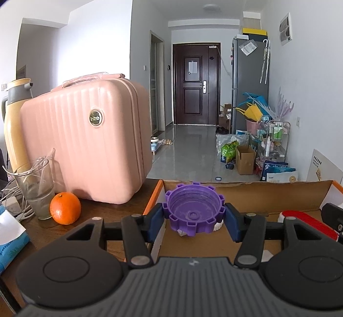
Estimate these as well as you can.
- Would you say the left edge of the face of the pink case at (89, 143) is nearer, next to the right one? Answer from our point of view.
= no
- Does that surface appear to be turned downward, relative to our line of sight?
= yes
